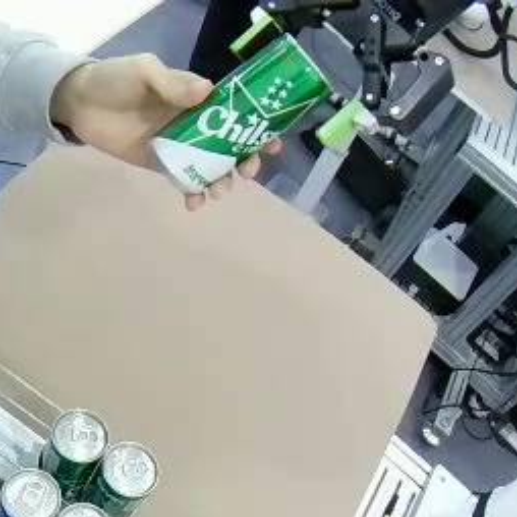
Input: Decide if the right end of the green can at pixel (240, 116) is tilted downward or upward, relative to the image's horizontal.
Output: up
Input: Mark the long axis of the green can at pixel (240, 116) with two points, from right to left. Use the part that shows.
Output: (312, 61) and (167, 174)
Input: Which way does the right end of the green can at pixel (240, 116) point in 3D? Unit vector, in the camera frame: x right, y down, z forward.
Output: [0.80, -0.57, -0.18]
